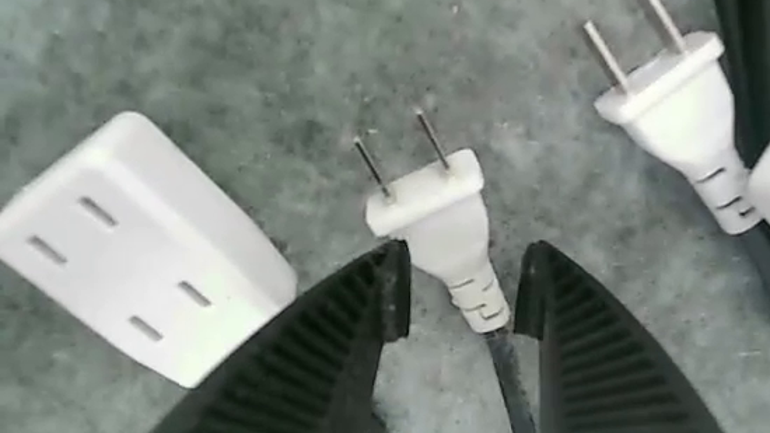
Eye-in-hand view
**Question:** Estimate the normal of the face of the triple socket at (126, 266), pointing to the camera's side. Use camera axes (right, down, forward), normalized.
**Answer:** x=0.02, y=0.44, z=-0.90

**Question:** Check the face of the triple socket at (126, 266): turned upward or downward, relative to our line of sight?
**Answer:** Down.

